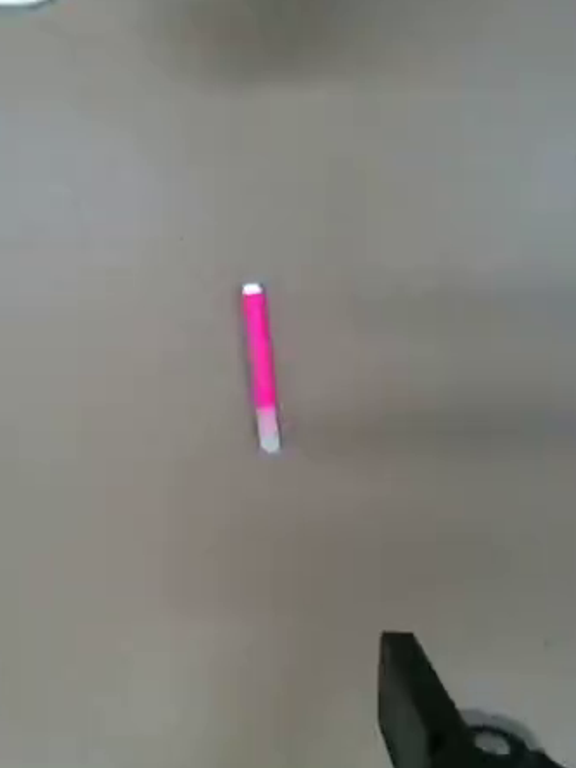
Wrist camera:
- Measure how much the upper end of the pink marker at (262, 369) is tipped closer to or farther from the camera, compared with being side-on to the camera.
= Closer by 11 degrees.
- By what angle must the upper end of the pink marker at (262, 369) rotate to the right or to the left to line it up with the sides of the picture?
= Turn it right by 6 degrees.
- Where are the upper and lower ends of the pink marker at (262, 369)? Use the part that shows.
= (252, 283) and (271, 454)
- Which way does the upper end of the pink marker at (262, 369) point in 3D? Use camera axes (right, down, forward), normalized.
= x=-0.10, y=-0.97, z=-0.22
